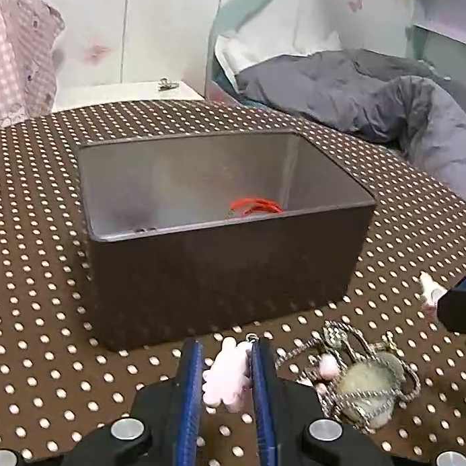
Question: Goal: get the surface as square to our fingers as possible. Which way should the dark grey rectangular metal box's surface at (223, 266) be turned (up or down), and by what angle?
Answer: Turn it up by 24°.

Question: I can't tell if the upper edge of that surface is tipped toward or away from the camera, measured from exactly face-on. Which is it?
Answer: Toward the camera.

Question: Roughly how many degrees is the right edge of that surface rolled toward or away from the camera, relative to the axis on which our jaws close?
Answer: Away from the camera by 21°.

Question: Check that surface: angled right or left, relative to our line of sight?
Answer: Right.

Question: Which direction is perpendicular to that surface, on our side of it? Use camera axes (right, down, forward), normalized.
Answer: (0.37, 0.56, -0.74)

